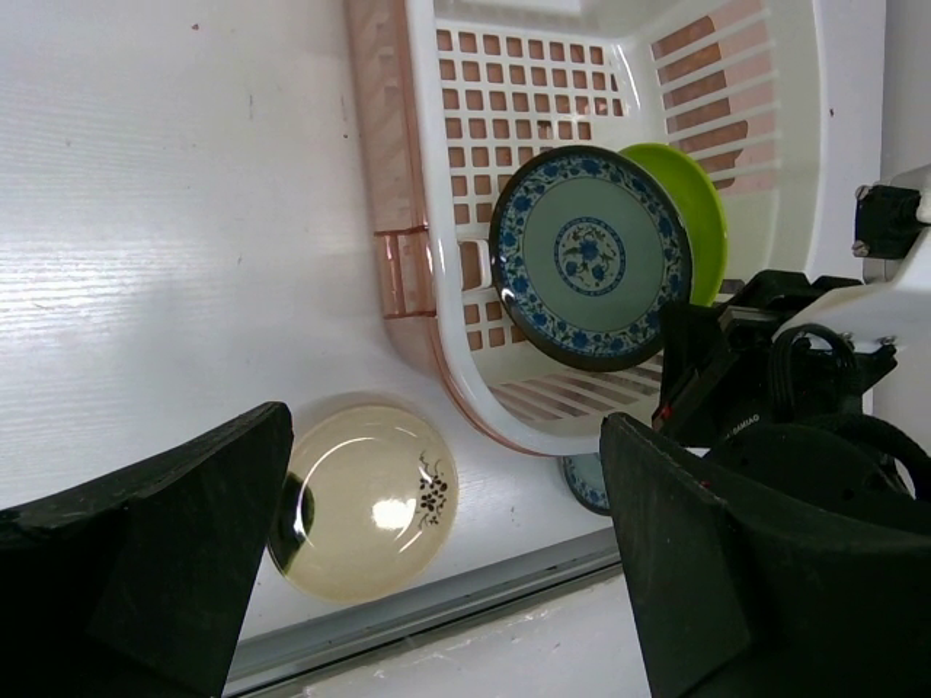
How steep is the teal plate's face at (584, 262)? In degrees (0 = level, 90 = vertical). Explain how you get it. Normal (right, down, forward): (0.11, -0.03, -0.99)
Up: (0.47, 0.06, -0.88)
Result: 22°.
